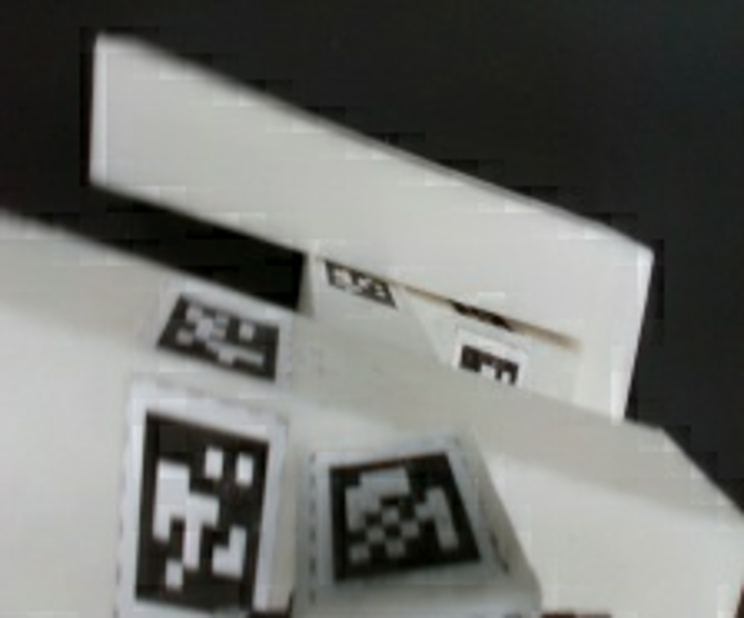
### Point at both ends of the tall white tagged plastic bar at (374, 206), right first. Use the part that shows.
(644, 303) and (93, 102)

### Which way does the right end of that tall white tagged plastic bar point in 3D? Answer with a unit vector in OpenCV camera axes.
x=0.97, y=0.17, z=0.19

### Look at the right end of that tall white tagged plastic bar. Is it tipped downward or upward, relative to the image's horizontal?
Downward

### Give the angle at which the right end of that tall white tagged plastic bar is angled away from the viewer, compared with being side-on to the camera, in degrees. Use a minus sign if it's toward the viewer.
13

